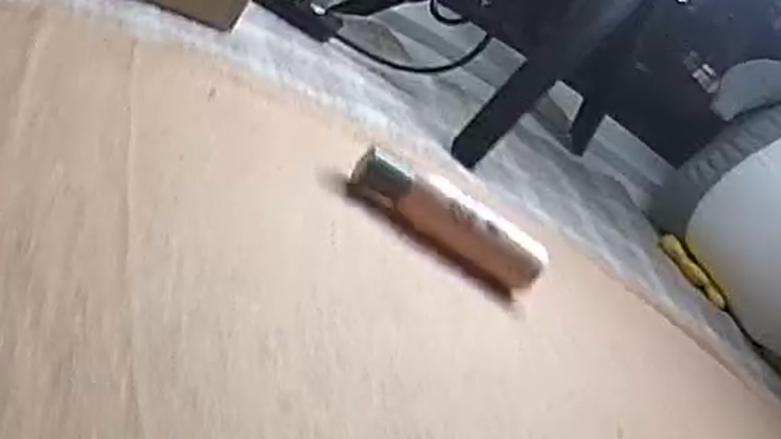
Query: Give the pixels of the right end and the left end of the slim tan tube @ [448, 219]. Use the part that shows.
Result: [537, 278] and [356, 165]
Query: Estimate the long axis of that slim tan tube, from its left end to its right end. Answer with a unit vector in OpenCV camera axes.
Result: [0.84, 0.51, 0.20]
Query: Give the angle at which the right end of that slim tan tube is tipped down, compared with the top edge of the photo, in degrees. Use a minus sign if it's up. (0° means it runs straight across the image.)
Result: 32
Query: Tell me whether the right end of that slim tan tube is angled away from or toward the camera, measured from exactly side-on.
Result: Away from the camera
